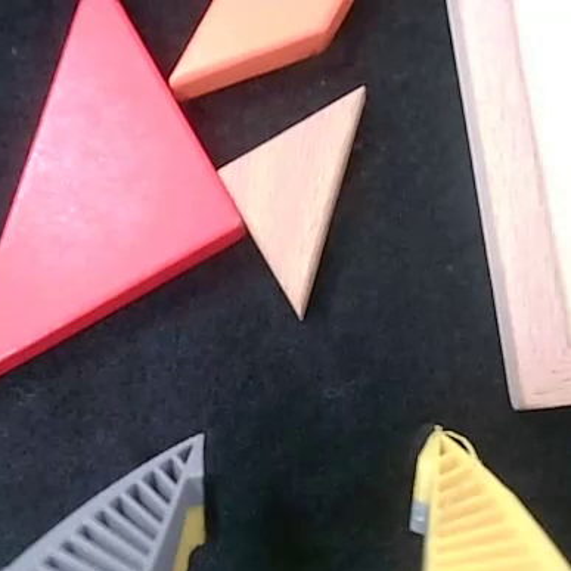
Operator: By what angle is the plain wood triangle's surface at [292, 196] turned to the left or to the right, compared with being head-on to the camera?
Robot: 4° left.
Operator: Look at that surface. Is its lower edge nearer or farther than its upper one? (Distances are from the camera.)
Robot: Nearer.
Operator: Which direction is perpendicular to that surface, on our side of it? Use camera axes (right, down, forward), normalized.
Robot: x=-0.07, y=-0.18, z=-0.98
